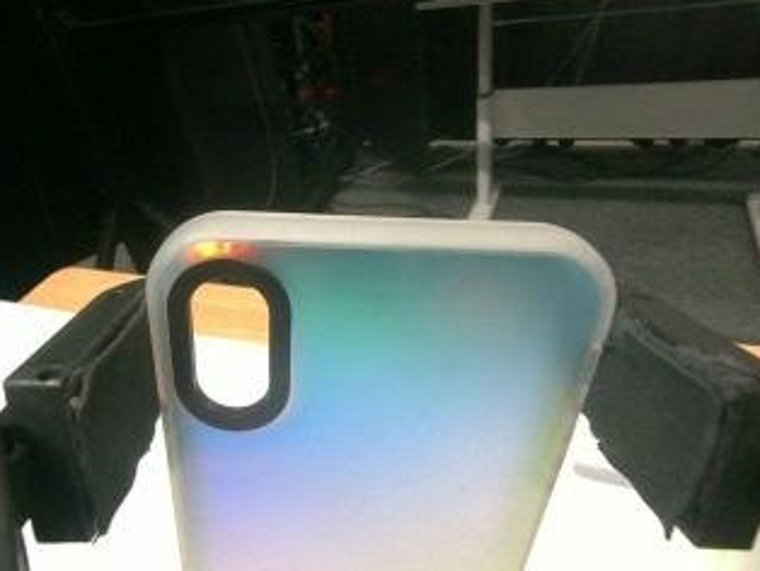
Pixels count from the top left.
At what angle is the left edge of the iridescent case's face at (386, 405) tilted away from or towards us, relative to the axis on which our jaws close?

0°

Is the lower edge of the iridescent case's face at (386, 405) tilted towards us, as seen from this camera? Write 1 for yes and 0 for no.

0

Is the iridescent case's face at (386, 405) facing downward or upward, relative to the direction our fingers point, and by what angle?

4° down

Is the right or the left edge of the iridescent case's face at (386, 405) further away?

right

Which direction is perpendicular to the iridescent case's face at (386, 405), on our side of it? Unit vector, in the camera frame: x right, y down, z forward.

x=0.11, y=0.38, z=-0.92

